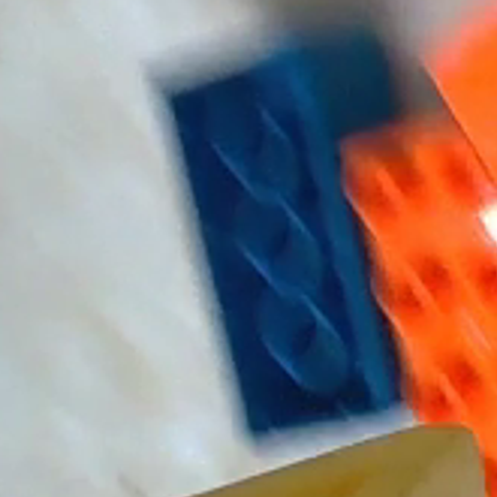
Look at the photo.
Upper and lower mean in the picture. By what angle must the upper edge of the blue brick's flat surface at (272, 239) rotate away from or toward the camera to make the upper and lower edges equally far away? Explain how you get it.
Normal (right, down, forward): (-0.68, 0.18, -0.71)
Result: Turn it away from the camera by 14 degrees.
